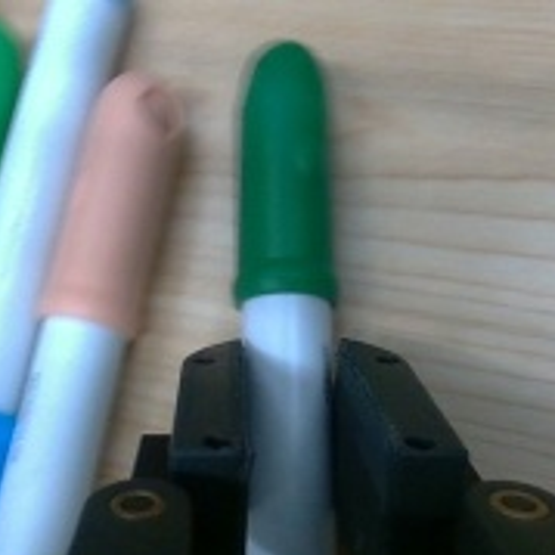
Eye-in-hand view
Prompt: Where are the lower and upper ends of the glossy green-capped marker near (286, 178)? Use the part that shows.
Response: (287, 302) and (285, 41)

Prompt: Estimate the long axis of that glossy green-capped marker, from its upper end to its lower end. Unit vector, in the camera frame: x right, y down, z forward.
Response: [0.01, 0.94, -0.35]

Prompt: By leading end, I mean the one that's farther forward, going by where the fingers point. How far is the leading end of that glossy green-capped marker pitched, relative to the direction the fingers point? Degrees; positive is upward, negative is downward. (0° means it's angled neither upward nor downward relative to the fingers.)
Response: 59

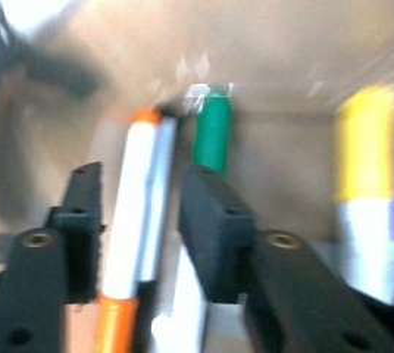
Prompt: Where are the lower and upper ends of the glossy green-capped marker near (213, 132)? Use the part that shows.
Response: (208, 173) and (218, 88)

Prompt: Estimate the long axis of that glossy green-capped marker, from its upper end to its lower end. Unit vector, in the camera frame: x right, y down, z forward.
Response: [-0.12, 0.95, -0.28]

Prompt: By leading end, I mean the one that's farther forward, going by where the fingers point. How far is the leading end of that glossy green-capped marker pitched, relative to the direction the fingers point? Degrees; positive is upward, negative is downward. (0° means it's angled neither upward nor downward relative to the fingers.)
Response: 58

